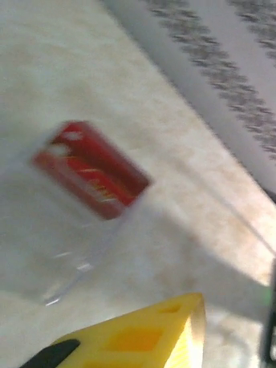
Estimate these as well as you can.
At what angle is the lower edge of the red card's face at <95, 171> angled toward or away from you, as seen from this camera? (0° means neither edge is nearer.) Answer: Away by 13°
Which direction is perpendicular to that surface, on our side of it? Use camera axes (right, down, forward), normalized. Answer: (-0.04, 0.26, -0.96)
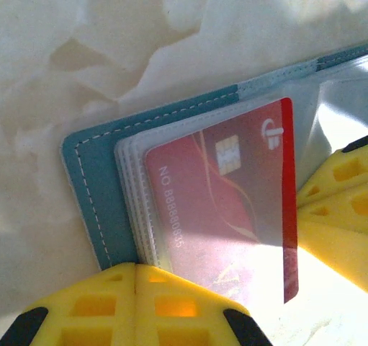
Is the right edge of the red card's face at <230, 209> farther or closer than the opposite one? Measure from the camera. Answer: Farther
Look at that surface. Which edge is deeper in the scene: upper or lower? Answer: Lower
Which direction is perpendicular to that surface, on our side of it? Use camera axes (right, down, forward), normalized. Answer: (0.54, 0.24, -0.81)
